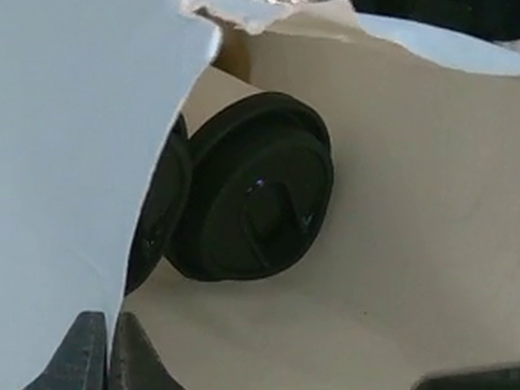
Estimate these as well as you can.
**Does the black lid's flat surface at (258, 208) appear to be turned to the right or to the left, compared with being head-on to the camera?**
To the right.

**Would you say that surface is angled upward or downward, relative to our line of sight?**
Downward.

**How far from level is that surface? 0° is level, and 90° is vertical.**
25 deg.

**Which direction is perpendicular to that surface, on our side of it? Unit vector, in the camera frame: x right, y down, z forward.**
(0.53, 0.42, -0.73)

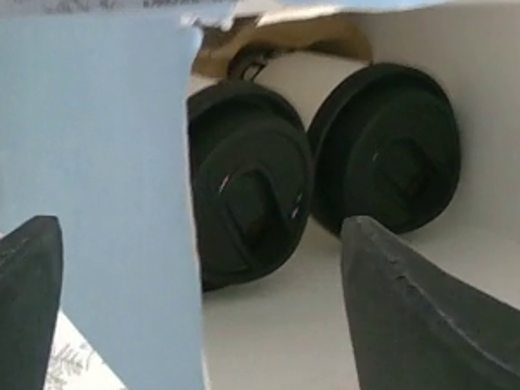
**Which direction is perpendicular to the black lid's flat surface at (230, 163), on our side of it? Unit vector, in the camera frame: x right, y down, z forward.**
(0.63, 0.36, -0.69)

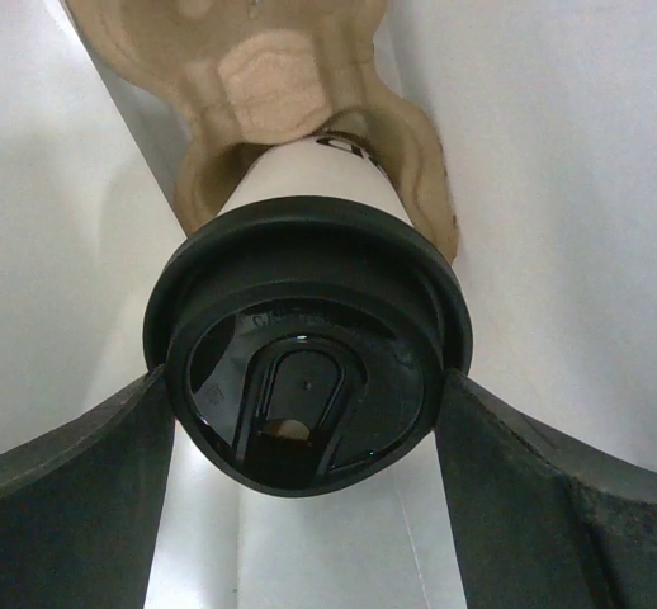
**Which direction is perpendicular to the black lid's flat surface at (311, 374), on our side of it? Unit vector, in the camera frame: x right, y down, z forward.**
(0.01, 0.50, -0.87)

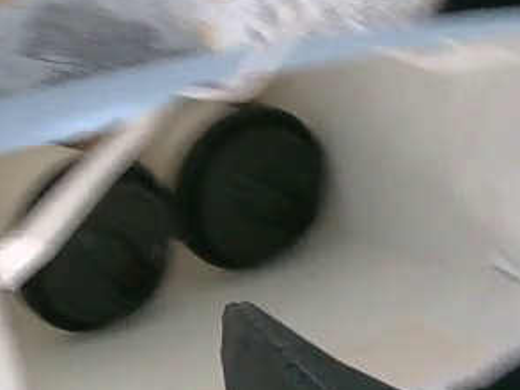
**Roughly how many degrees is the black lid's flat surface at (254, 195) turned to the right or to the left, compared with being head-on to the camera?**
To the right by 32 deg.

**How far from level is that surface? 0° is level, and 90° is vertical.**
11 deg.

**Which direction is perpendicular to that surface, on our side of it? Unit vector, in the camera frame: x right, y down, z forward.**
(0.52, 0.27, -0.81)

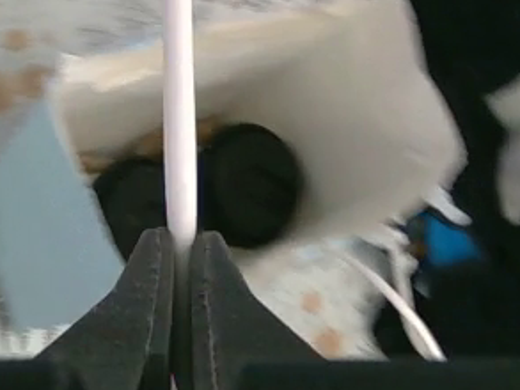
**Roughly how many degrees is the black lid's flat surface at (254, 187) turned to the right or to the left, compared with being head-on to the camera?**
To the right by 32 deg.

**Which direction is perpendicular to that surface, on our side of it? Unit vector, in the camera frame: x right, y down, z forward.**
(0.54, -0.06, -0.84)

